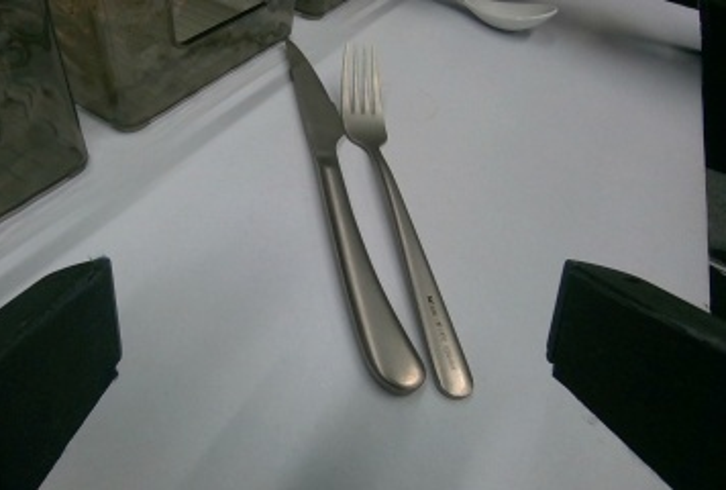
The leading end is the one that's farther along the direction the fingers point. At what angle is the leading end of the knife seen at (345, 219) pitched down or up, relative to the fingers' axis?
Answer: up by 33 deg
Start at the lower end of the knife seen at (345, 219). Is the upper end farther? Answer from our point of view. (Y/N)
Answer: Y
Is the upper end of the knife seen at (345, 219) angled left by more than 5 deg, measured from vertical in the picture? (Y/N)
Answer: Y
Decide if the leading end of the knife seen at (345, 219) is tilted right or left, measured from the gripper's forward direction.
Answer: left
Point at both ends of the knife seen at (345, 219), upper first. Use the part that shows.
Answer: (295, 38) and (393, 397)
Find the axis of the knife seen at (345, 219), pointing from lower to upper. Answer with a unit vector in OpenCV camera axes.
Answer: [-0.22, -0.77, 0.60]
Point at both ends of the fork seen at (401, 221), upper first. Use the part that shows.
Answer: (340, 49) and (463, 397)
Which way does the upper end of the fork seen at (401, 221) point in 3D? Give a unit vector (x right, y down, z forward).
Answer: [-0.21, -0.79, 0.58]
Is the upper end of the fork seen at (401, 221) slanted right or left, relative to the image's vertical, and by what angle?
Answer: left by 19 deg
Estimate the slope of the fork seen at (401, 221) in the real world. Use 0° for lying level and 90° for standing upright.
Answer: 1 deg
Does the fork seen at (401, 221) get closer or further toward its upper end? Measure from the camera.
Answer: further
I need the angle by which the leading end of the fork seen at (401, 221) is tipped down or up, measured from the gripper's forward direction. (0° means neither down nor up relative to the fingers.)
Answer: up by 35 deg
